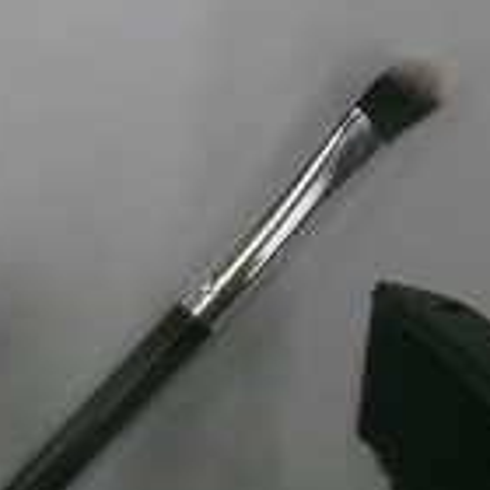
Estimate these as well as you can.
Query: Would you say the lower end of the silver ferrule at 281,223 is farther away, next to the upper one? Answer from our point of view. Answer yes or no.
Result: no
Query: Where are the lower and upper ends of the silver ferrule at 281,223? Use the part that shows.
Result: 197,319 and 371,120
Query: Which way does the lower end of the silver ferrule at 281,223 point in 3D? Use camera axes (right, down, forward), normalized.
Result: (-0.64, 0.75, -0.14)
